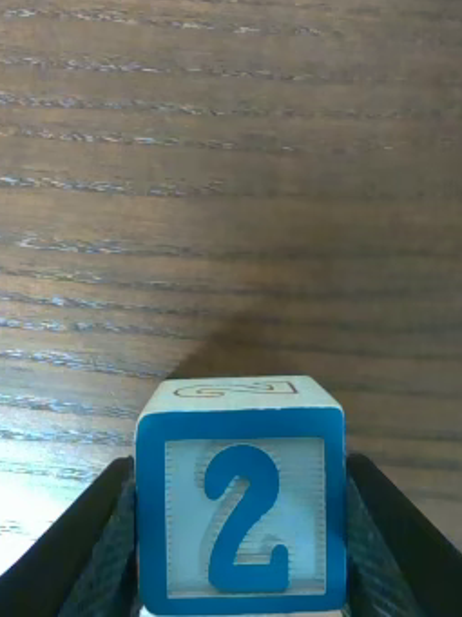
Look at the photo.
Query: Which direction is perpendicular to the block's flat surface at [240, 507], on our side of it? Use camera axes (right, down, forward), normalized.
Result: (0.00, 0.01, -1.00)
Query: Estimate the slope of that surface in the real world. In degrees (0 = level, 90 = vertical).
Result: 1°.
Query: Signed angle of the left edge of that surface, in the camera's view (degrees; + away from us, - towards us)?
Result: -1
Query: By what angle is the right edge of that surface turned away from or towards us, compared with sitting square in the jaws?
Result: 0°.
